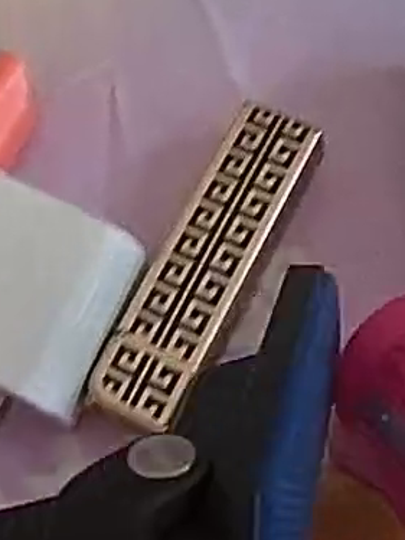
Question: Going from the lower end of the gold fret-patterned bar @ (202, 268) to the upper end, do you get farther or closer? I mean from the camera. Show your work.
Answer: Ends: upper (287, 111); lower (120, 426)
Axis, lower to upper (right, down, forward): x=0.45, y=-0.85, z=0.28
Result: farther

